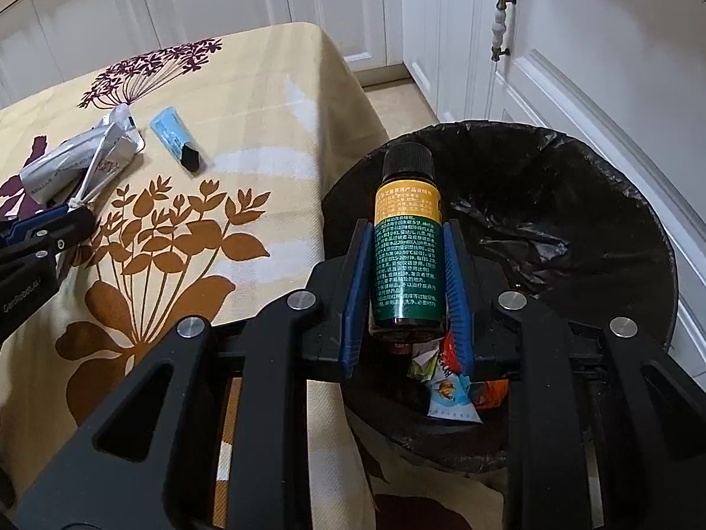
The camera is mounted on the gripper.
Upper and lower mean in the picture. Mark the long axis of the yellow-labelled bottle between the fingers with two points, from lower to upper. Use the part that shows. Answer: column 404, row 342 and column 411, row 142
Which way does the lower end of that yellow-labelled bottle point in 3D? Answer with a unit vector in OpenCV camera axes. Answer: x=-0.11, y=0.92, z=-0.39
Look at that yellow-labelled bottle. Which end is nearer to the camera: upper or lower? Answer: Lower
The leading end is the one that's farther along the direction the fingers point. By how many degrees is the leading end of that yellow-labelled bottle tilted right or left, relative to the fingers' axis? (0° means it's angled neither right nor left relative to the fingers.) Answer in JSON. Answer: {"direction": "right", "degrees": 2}
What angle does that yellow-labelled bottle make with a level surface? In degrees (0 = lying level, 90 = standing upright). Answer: 4 deg
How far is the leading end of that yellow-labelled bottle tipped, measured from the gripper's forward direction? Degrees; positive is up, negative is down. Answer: 32
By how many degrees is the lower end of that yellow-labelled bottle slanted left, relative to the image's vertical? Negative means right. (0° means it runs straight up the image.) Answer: 2
